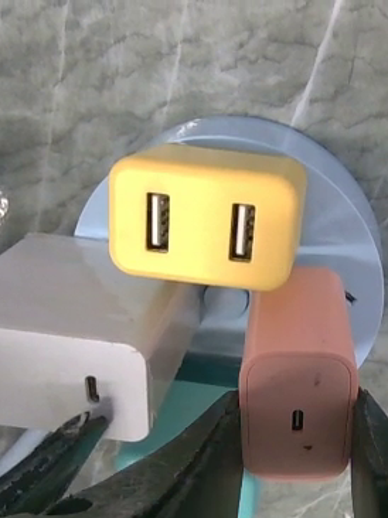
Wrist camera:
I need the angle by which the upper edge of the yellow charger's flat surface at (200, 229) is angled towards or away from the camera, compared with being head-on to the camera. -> towards by 12°
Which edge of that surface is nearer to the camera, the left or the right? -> right
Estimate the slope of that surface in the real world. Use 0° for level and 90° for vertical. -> 9°
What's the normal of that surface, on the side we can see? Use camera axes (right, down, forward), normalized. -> [-0.21, 0.25, -0.95]
